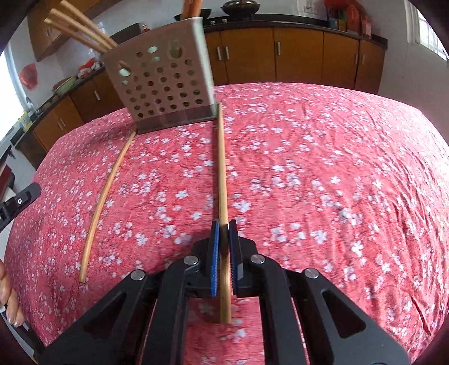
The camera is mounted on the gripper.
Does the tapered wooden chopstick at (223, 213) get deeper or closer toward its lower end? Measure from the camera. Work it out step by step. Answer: Ends: lower (226, 323); upper (220, 102)
Axis, upper to lower (right, down, forward): [0.03, 0.78, -0.62]
Result: closer
